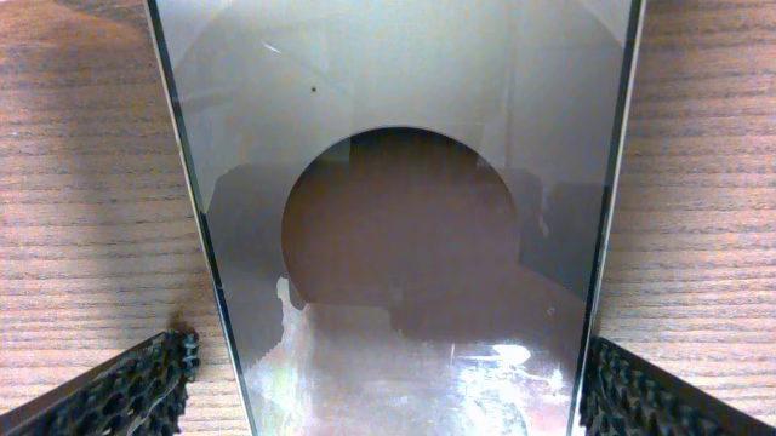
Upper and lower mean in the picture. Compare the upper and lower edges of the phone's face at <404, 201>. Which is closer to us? upper
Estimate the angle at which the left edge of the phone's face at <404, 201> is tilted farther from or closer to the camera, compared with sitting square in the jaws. farther by 1°
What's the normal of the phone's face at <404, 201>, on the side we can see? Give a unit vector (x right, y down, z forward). [-0.03, 0.35, -0.94]
